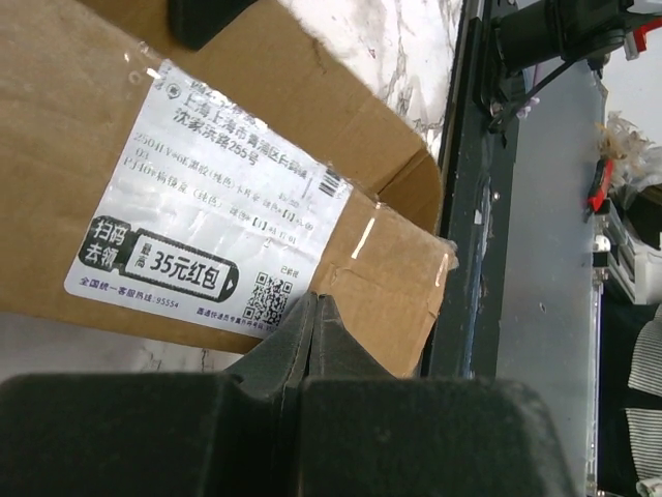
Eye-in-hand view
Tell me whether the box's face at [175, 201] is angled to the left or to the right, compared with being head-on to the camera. Right.
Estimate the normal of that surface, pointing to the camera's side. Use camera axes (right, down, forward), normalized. [0.64, 0.15, -0.75]
